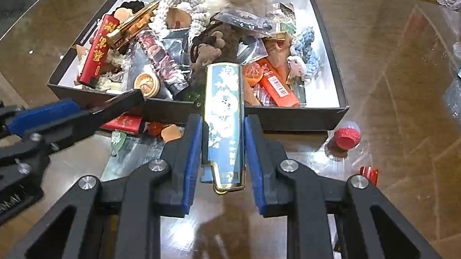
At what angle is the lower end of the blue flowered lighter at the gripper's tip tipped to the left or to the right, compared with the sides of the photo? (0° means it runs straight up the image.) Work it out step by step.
Ends: lower (221, 193); upper (225, 62)
Result: 2° to the left

